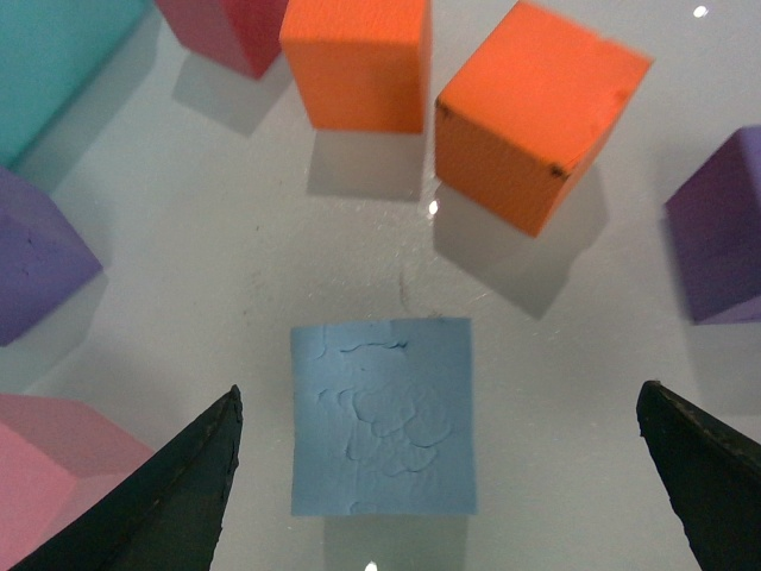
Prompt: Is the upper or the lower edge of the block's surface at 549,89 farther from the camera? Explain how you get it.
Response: Normal (right, down, forward): (-0.10, -0.30, -0.95)
Result: Upper

